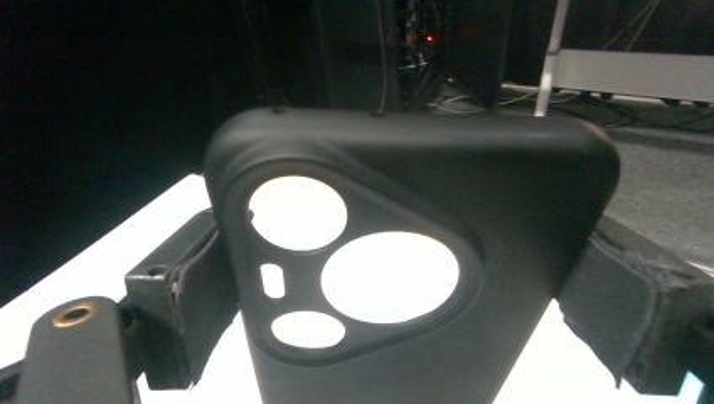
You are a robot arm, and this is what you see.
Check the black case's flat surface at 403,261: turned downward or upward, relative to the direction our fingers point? Down
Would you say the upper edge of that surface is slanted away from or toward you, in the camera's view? Toward
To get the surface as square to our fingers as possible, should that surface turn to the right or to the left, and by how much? Turn it left by 1°
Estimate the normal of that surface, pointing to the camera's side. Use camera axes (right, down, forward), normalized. x=0.02, y=0.47, z=-0.88
